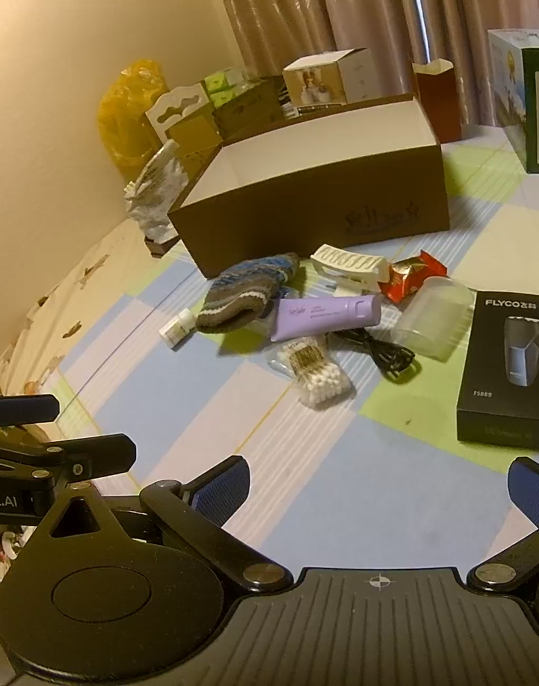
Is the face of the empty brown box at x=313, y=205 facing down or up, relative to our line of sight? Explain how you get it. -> Normal (right, down, forward): [-0.14, 0.77, -0.63]
Result: down
